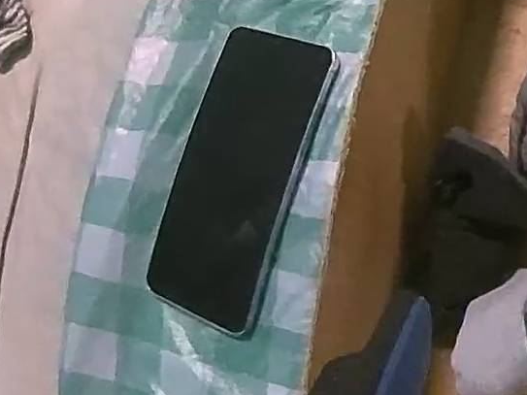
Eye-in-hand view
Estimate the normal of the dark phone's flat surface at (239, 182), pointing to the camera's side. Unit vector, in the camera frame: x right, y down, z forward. [-0.44, -0.16, -0.88]
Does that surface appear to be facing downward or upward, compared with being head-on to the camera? Up.
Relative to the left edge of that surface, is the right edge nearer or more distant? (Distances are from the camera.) Nearer.
